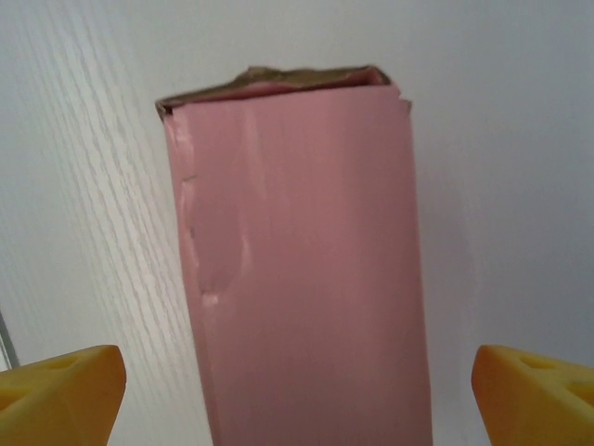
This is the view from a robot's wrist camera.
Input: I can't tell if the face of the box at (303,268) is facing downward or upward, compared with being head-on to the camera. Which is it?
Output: Downward
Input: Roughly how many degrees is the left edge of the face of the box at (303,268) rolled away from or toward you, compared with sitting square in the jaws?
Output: Toward me by 4°
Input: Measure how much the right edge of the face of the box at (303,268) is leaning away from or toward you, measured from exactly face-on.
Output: Away from me by 4°
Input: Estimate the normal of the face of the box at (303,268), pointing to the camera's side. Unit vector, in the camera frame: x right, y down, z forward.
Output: (0.05, 0.12, -0.99)
